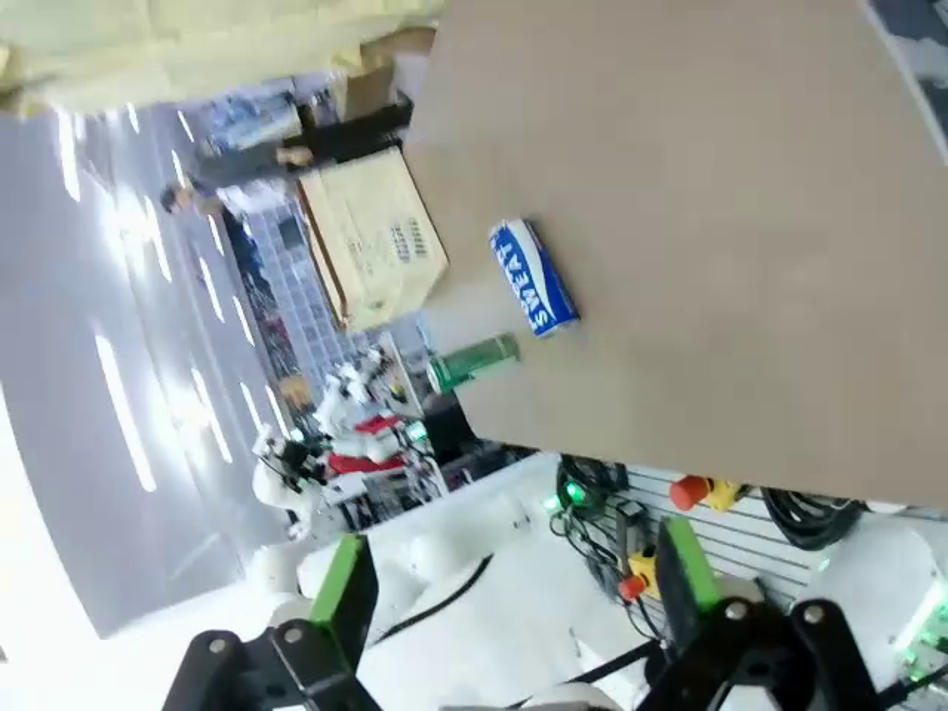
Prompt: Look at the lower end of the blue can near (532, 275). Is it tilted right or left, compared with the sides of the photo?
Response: Right

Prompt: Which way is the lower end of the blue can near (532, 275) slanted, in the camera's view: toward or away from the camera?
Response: Toward

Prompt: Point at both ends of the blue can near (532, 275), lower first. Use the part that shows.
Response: (559, 329) and (503, 221)

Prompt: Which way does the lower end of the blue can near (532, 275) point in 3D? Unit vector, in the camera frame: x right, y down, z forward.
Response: [0.43, 0.89, -0.15]

